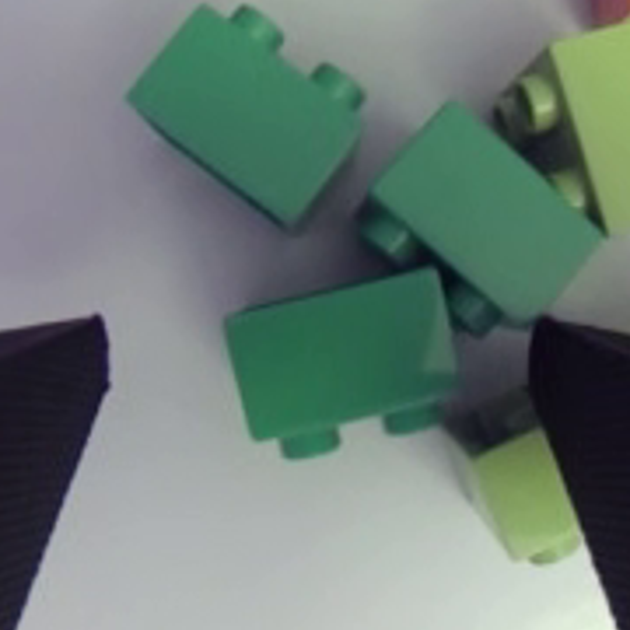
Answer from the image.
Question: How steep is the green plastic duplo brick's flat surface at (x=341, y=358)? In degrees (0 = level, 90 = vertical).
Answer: 0°.

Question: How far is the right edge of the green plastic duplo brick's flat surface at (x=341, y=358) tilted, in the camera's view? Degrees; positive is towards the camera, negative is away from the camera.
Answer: -2

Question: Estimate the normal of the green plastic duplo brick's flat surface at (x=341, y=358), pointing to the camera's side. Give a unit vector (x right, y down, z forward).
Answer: [0.00, 0.04, -1.00]

